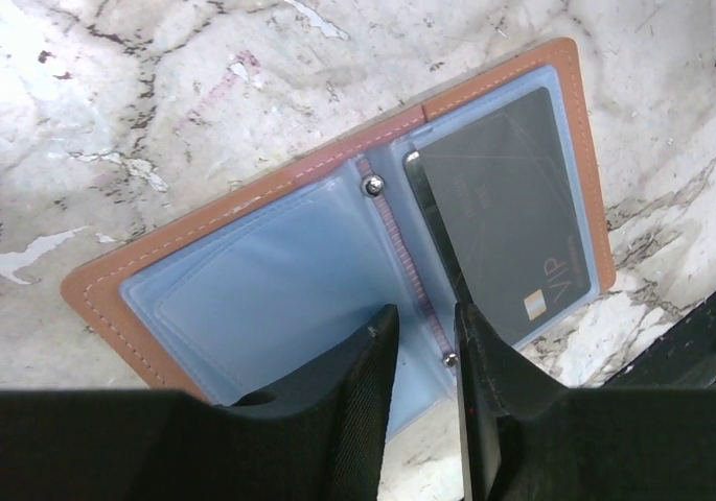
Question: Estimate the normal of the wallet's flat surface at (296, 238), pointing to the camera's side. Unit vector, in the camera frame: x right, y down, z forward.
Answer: [0.28, 0.28, -0.92]

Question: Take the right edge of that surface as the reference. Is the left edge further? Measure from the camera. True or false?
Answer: False.

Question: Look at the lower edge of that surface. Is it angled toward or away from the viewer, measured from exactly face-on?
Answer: Away.

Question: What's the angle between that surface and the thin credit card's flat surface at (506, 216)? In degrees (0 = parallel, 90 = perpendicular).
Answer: 2°.

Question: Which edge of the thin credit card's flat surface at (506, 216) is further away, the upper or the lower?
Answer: Lower.

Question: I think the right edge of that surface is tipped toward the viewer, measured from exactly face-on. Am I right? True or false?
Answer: False.

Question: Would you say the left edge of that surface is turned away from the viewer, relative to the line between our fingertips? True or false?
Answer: False.

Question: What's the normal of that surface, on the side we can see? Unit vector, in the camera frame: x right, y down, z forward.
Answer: [0.31, 0.28, -0.91]

